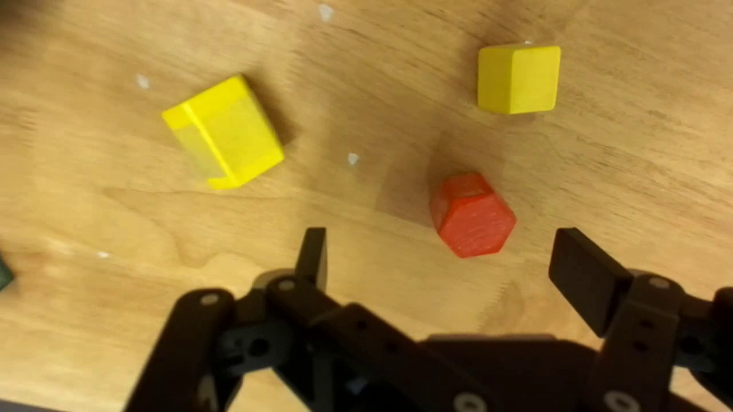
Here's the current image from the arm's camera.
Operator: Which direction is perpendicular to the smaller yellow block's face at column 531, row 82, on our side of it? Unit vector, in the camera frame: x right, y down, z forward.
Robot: (0.01, 0.46, -0.89)
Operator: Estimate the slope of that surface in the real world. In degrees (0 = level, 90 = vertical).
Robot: 1 deg.
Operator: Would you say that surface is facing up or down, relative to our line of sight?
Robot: Down.
